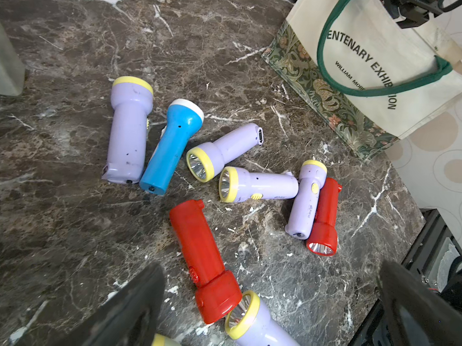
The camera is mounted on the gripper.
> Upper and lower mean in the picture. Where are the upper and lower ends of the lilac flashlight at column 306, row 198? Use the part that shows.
column 317, row 160 and column 295, row 237
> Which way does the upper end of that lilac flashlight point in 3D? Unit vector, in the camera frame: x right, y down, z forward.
(0.44, -0.81, 0.39)
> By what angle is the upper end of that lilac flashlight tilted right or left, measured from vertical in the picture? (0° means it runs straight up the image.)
Right by 16°.
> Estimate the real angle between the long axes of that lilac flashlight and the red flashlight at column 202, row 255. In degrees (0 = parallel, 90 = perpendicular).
51°.
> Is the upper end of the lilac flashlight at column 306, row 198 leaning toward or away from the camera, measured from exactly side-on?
Away from the camera.
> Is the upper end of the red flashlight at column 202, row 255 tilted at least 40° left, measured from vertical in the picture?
No.
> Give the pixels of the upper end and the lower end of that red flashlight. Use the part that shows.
column 183, row 202 and column 224, row 316
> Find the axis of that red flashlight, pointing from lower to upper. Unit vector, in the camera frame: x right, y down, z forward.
(-0.42, -0.86, 0.29)
